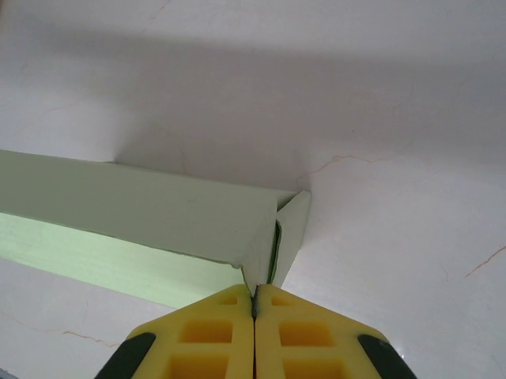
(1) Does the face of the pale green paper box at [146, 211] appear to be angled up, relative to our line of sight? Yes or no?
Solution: Yes.
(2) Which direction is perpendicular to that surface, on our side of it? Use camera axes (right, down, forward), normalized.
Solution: [0.00, -0.88, -0.48]
